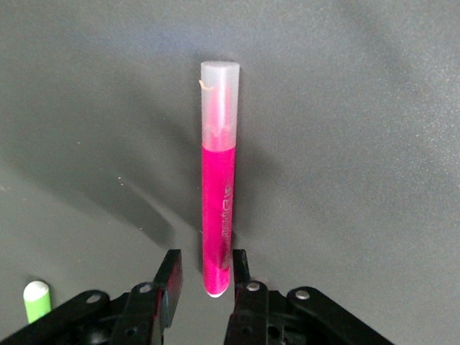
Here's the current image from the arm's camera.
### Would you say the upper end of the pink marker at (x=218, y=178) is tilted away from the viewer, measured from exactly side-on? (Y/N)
N

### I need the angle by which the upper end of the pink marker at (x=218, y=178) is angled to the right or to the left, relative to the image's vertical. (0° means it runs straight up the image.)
1 deg to the right

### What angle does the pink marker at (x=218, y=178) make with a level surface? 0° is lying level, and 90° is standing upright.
2 deg

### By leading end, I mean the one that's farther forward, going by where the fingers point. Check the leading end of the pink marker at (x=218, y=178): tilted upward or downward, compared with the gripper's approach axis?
downward

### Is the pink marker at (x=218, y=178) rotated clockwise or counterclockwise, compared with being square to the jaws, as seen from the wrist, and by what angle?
3 deg clockwise

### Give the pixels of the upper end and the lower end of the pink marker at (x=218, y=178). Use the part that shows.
(x=221, y=62) and (x=215, y=297)

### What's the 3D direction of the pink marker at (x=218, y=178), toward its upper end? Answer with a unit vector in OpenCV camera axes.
x=0.04, y=-0.89, z=-0.46

